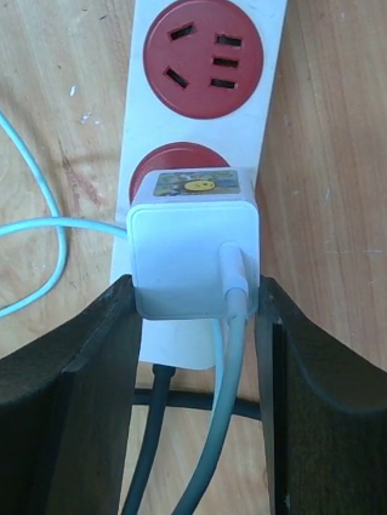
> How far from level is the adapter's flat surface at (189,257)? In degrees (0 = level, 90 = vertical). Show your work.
Normal (right, down, forward): [-0.04, 0.37, -0.93]
Up: [-0.10, 0.37, -0.92]
Result: 3 degrees.
